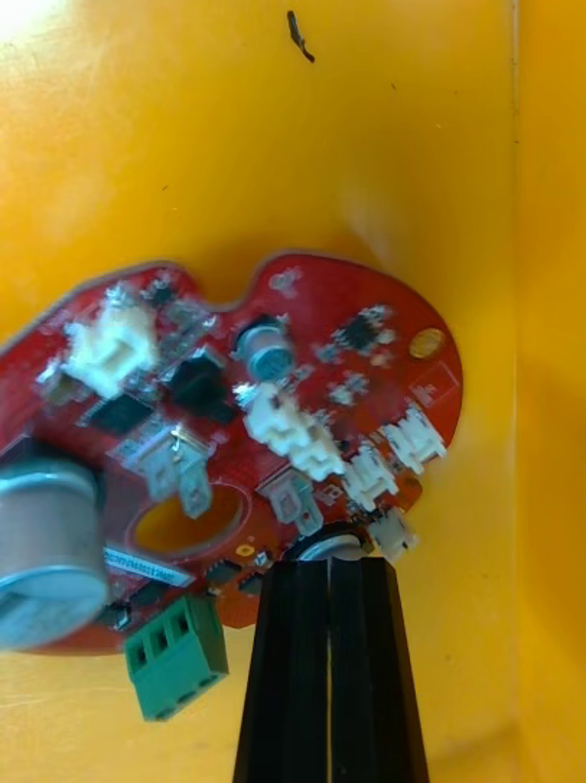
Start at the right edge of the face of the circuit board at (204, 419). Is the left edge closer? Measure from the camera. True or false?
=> true
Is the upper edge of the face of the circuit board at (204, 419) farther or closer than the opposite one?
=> closer
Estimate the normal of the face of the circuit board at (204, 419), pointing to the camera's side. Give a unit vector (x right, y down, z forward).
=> x=0.25, y=0.57, z=-0.78
